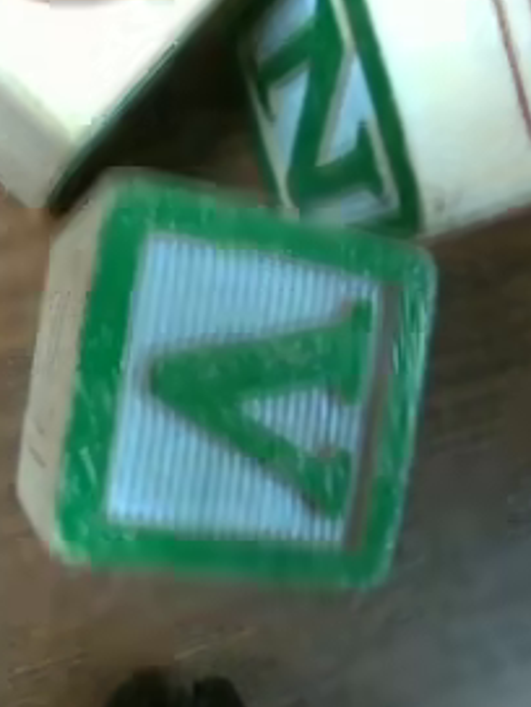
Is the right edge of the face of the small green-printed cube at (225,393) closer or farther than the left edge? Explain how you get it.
Normal (right, down, forward): [0.35, 0.00, -0.94]
Result: Farther.
